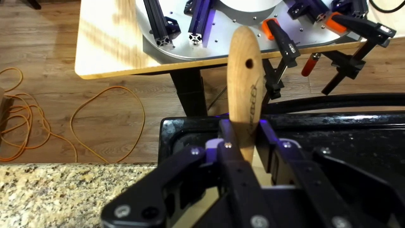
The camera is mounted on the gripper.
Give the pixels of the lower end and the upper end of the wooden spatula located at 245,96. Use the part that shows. 245,163 and 246,26
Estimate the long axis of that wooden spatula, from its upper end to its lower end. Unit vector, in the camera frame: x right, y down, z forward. (0.05, 0.95, 0.31)
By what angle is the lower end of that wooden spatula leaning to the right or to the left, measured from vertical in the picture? 0 degrees
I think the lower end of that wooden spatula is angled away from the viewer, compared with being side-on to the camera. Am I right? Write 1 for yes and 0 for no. 1
